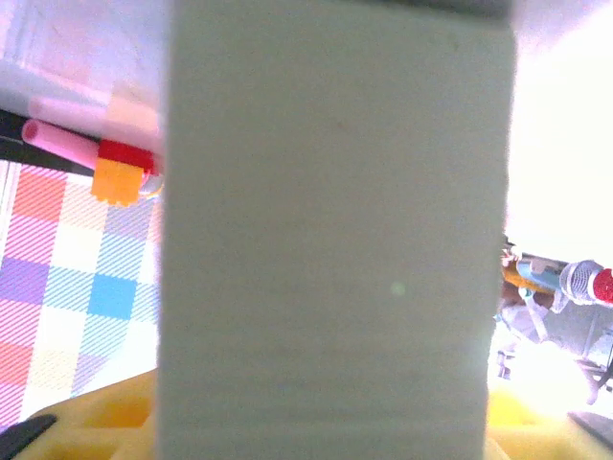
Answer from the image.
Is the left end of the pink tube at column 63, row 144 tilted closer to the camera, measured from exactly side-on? yep
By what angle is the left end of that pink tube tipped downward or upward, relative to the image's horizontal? upward by 22°
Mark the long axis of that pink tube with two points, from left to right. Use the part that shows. column 23, row 127 and column 99, row 159
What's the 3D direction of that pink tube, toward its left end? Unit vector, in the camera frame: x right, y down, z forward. x=-0.28, y=-0.15, z=-0.95
